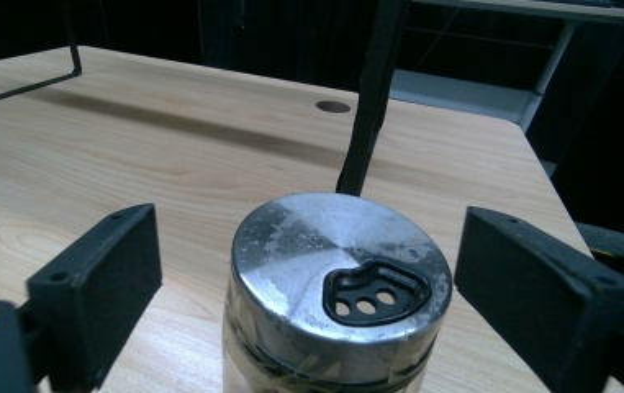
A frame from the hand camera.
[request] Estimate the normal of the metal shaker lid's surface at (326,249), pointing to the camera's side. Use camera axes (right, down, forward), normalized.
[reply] (0.11, -0.81, -0.57)
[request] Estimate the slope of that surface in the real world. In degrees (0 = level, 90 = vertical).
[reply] 2 degrees
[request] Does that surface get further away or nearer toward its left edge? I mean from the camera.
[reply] Nearer
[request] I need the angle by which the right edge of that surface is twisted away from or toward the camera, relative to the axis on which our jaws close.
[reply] 3 degrees away
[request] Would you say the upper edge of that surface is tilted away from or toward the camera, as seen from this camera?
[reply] Away
